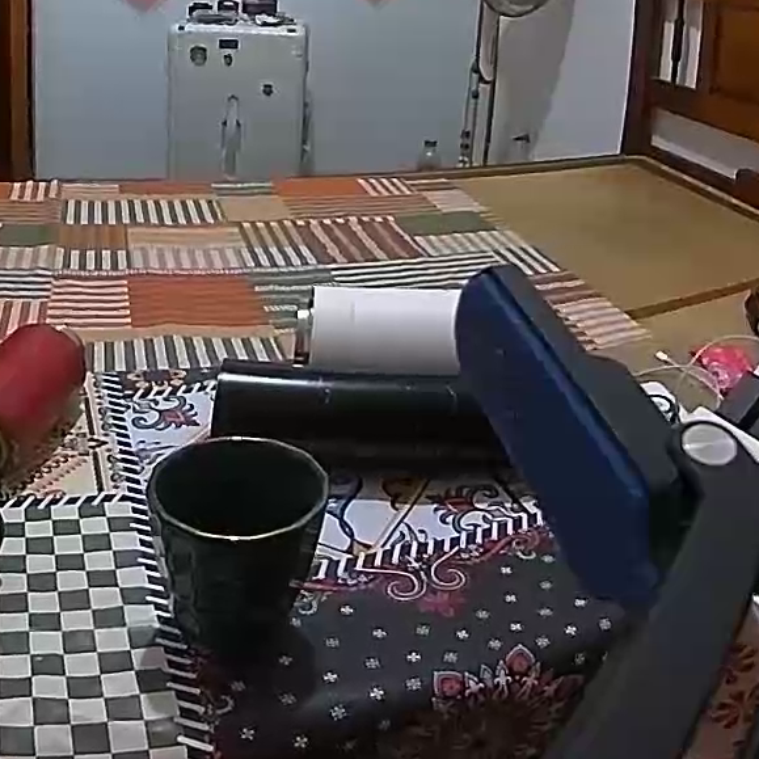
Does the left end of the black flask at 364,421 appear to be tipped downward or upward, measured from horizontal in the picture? Up
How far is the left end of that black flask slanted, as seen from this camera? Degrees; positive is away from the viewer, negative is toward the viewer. -7
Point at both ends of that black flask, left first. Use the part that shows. 213,393 and 515,441
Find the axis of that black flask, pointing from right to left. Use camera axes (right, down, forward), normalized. [-0.98, -0.18, -0.12]
